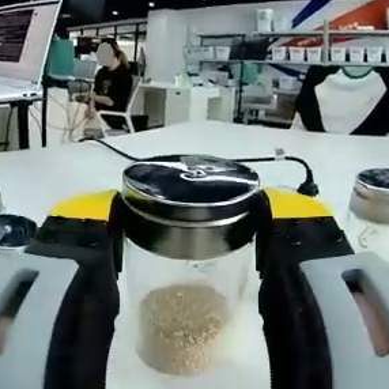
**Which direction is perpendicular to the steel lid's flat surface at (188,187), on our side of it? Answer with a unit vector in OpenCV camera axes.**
x=0.05, y=-0.85, z=-0.52

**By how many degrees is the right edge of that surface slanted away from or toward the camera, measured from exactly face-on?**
Away by 5°

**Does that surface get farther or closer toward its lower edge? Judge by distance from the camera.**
Closer

